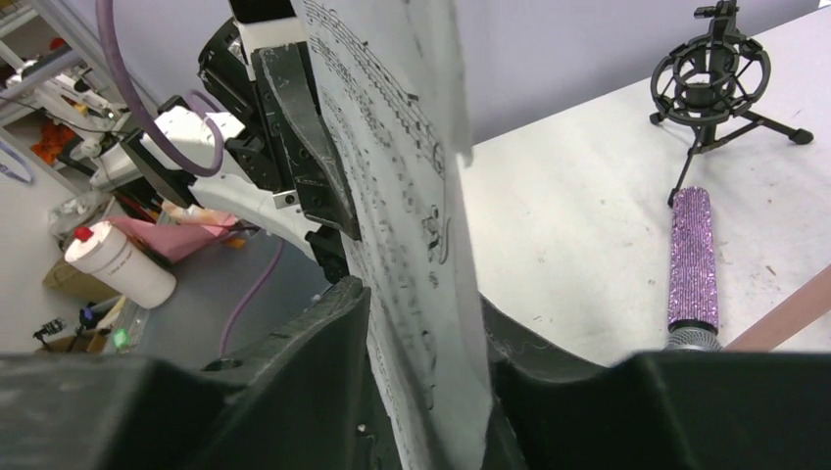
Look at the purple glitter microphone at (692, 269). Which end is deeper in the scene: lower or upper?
Upper
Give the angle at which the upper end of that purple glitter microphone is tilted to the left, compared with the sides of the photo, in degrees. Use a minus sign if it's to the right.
2
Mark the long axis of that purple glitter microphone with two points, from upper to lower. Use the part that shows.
(689, 187) and (695, 352)
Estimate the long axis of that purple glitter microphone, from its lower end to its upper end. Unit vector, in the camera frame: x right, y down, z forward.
x=0.36, y=-0.73, z=0.58
